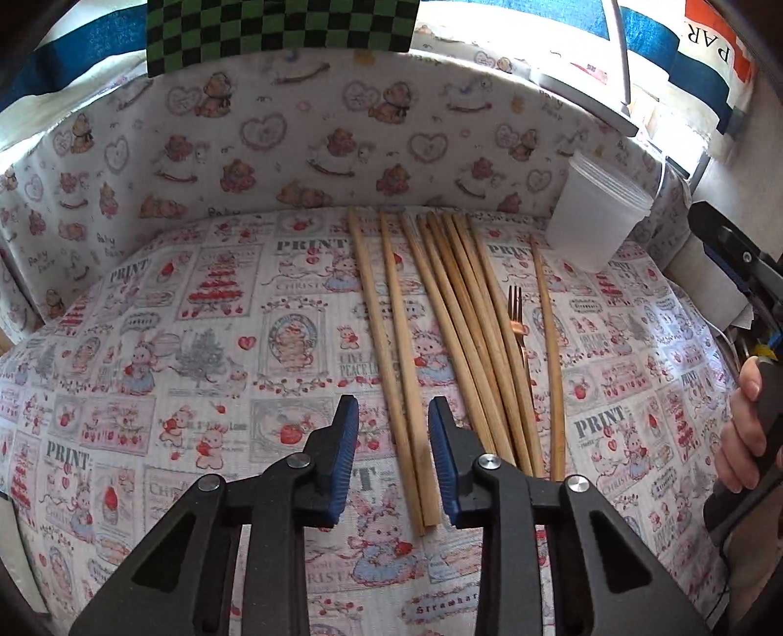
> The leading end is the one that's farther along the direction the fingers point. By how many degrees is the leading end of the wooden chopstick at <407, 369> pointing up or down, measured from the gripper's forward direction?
up by 37 degrees
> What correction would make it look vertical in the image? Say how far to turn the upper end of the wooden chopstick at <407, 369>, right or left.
turn it right by 9 degrees
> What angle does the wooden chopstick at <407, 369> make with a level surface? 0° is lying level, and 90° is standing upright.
0 degrees
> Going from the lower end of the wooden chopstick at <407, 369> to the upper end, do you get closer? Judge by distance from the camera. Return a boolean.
false
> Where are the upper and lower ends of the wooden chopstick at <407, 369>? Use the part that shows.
<380, 211> and <432, 525>
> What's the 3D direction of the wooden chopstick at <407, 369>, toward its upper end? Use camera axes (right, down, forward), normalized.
[-0.11, -0.77, 0.62]
